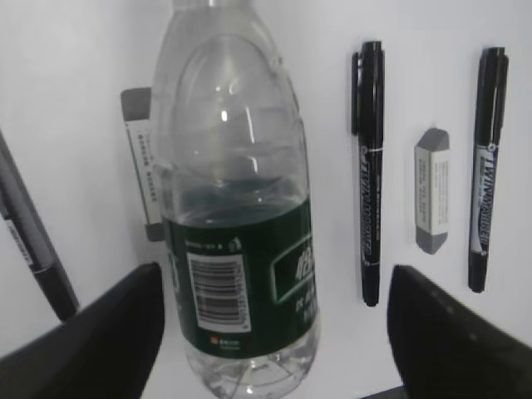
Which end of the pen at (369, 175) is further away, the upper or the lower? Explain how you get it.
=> Ends: upper (368, 42); lower (371, 306)
Axis, lower to upper (right, down, forward): [-0.09, -0.93, -0.36]
Result: Lower.
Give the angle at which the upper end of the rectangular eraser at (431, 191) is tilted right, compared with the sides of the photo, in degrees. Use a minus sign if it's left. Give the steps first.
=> Ends: upper (431, 129); lower (432, 254)
Result: 0
